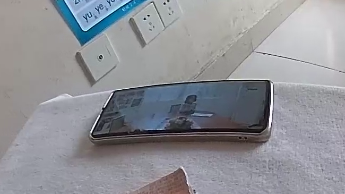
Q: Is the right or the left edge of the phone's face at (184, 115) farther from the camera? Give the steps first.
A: Normal (right, down, forward): [-0.29, -0.77, -0.57]
Result: Left.
